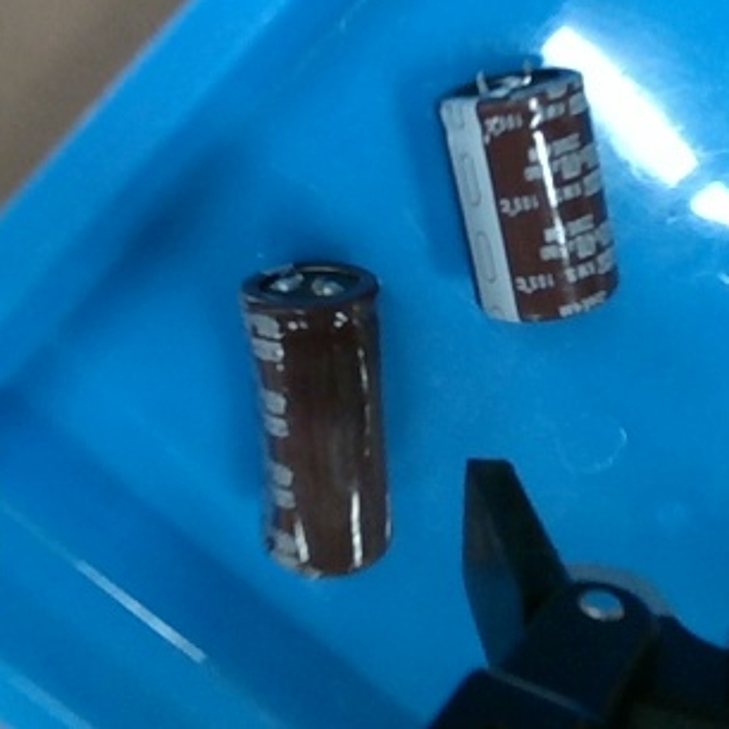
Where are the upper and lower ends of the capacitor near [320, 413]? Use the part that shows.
[305, 263] and [338, 575]
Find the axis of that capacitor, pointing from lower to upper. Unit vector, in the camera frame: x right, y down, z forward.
(-0.08, -0.91, -0.41)
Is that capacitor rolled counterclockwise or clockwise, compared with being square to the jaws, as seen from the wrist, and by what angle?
Counterclockwise by 5°.
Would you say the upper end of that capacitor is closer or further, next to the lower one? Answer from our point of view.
Closer.
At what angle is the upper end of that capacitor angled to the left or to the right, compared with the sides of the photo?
To the left by 6°.
